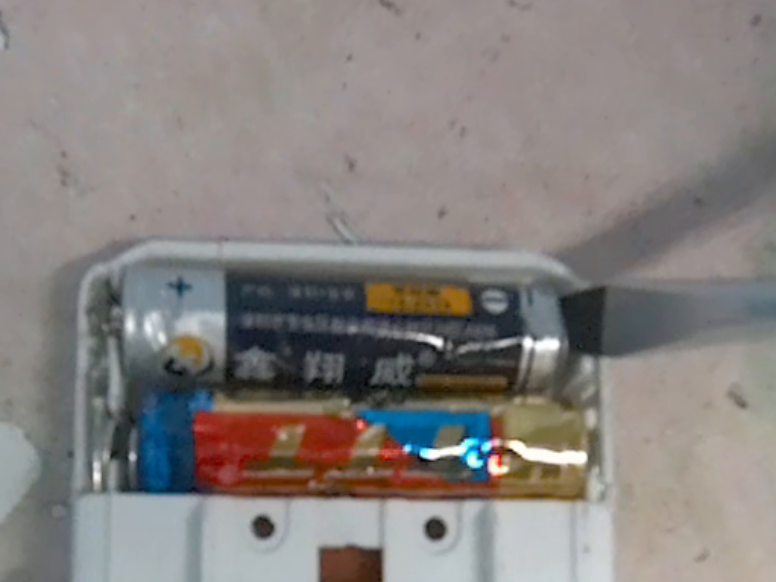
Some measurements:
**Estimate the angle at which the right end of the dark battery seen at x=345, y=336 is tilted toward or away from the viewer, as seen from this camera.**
away by 5°

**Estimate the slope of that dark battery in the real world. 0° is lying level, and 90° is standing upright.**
1°

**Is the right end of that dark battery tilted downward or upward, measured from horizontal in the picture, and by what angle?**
down by 2°

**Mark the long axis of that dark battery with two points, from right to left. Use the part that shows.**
x=569, y=344 and x=120, y=328

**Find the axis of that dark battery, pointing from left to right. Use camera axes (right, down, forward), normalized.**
(0.99, 0.04, 0.13)

